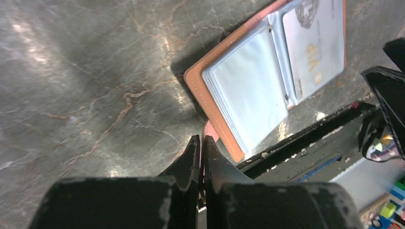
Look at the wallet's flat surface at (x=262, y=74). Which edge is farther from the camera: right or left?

Right.

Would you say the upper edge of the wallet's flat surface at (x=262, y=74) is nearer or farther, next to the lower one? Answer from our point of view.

Nearer.

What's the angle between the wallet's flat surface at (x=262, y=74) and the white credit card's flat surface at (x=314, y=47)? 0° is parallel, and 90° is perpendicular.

2 degrees.

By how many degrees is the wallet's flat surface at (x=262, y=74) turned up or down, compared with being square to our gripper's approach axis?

Up by 26 degrees.

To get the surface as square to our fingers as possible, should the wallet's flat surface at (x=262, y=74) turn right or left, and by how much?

Turn it left by 31 degrees.

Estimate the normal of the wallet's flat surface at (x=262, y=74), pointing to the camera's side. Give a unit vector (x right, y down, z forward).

(0.47, 0.36, -0.81)

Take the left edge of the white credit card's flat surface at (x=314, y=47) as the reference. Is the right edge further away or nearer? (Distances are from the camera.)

Further away.

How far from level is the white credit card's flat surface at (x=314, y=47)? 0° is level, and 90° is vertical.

2 degrees.

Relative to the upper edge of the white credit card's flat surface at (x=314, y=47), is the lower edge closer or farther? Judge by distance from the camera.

Farther.

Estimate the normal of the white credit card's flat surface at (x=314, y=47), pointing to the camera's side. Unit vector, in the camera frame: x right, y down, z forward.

(0.46, 0.39, -0.80)

